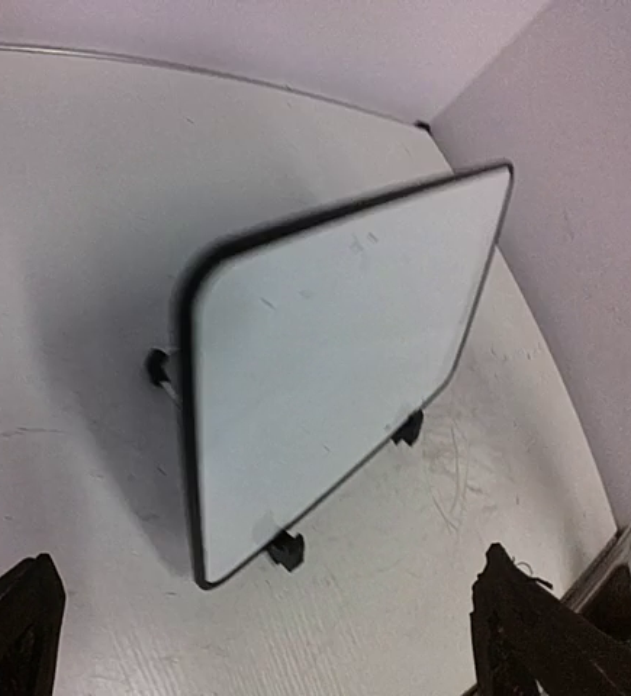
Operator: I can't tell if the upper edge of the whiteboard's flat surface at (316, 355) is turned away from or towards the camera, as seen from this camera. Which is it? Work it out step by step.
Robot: Normal (right, down, forward): (0.76, 0.46, -0.46)
Result: towards
